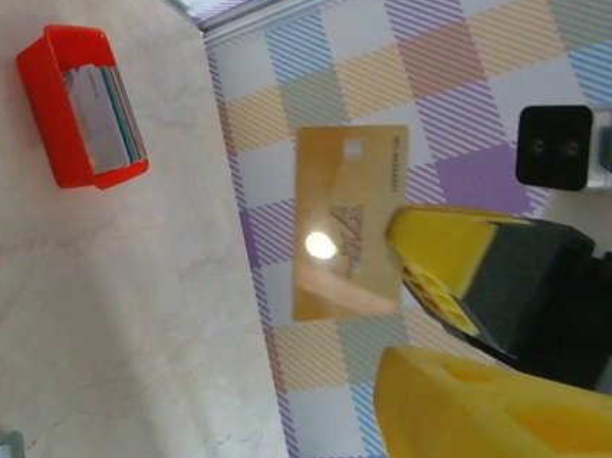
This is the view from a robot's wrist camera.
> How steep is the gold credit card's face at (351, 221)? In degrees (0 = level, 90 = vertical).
60 deg
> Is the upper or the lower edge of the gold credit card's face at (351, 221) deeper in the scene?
The lower edge
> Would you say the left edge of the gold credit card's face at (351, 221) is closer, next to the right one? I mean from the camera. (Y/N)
Y
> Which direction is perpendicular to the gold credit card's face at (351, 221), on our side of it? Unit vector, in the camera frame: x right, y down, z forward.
x=0.35, y=0.19, z=-0.92
